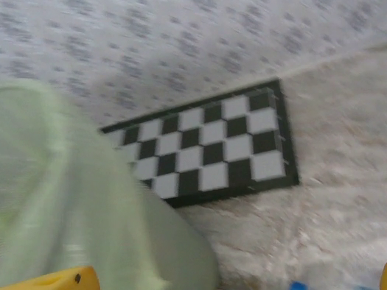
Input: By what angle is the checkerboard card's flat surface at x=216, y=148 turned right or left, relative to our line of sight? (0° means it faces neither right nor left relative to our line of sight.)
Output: Left by 26°.
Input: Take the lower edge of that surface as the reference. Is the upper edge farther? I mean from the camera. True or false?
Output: True.
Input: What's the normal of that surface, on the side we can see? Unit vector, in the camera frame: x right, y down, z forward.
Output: [-0.43, -0.53, -0.73]
